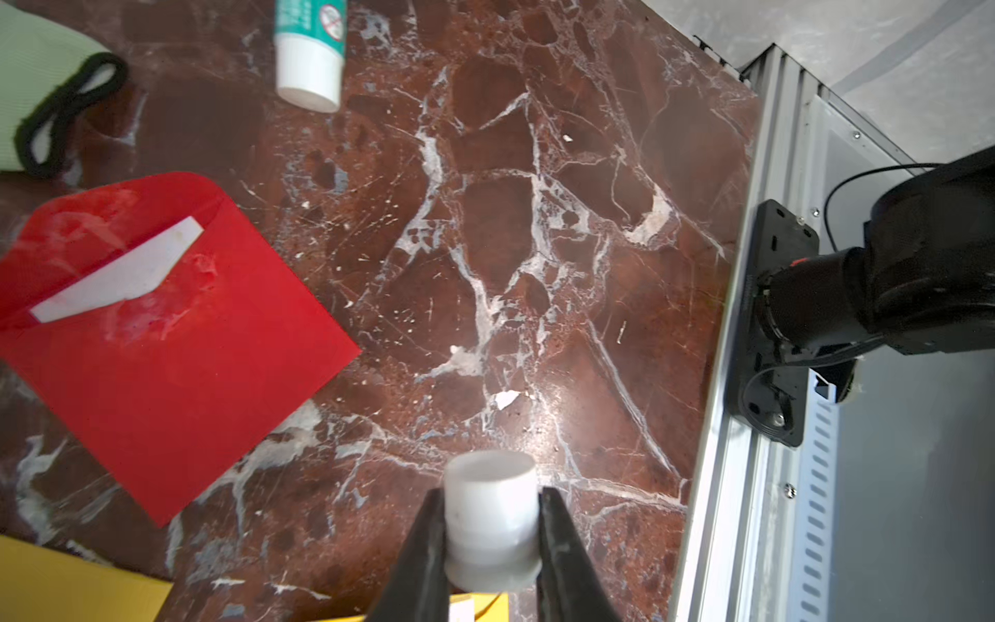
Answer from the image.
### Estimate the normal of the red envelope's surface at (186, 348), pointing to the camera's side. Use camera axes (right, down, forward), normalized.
(0.34, -0.20, -0.92)

